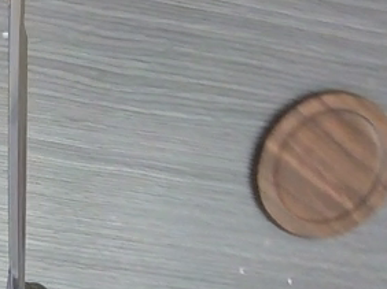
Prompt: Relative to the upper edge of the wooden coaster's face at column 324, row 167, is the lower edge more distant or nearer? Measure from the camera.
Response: More distant

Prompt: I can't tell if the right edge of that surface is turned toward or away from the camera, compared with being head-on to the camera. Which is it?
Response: Away

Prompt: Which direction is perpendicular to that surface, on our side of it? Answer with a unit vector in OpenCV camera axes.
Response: x=0.47, y=0.08, z=-0.88

